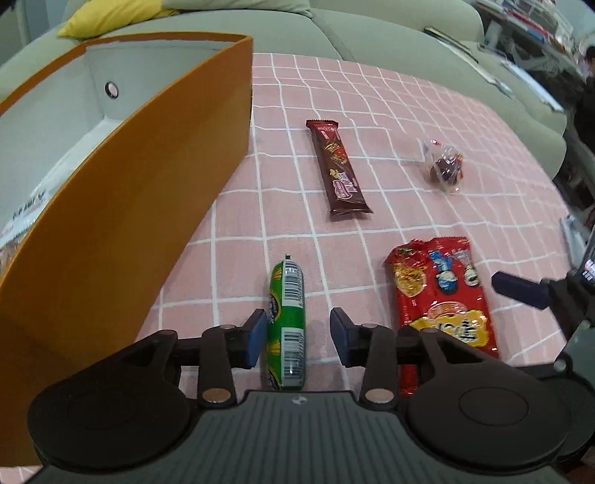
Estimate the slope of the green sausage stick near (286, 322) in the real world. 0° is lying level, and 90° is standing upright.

4 degrees

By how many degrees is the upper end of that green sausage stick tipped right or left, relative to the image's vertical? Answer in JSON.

{"direction": "none", "degrees": 0}

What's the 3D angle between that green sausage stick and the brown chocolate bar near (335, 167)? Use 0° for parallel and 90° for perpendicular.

8 degrees

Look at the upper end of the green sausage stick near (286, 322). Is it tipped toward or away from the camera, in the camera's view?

Away

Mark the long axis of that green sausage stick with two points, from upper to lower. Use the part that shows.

(286, 254) and (286, 390)

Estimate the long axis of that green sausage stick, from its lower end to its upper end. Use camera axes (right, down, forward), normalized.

(-0.02, -0.82, 0.58)

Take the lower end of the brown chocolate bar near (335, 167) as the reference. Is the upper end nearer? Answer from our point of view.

No

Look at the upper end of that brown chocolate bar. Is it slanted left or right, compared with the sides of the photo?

Left

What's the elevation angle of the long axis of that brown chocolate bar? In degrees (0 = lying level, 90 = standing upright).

1 degree

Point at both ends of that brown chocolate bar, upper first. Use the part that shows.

(319, 116) and (350, 219)

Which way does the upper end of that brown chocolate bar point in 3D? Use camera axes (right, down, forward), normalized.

(-0.13, -0.86, 0.49)

